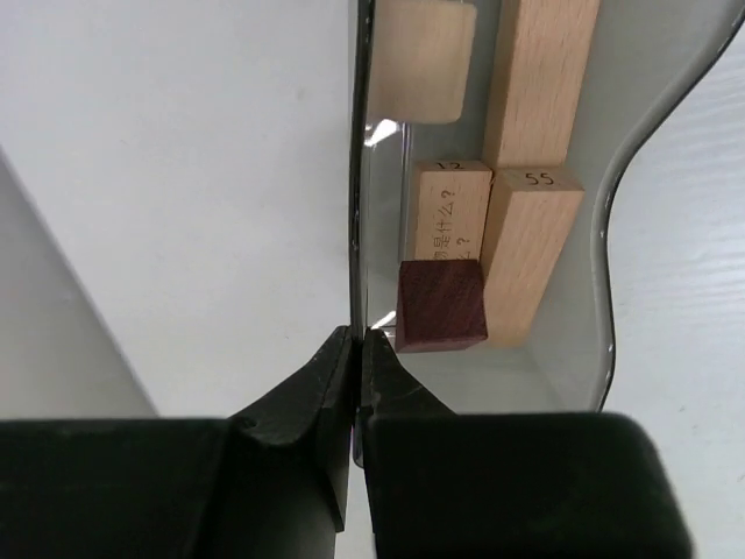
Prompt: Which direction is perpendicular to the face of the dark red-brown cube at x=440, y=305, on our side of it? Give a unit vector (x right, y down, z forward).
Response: [-0.02, -0.37, -0.93]

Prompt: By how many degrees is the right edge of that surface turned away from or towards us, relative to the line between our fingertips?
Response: 0°

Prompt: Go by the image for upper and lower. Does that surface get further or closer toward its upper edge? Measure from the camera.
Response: Further

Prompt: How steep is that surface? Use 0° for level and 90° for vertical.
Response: 54°

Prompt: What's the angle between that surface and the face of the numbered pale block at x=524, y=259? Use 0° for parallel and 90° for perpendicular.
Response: 57°

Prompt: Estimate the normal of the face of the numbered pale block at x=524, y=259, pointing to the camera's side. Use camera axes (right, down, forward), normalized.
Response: [0.05, 0.57, -0.82]

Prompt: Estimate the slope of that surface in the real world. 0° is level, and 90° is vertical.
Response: 28°

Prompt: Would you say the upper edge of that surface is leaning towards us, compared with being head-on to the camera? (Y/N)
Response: Y

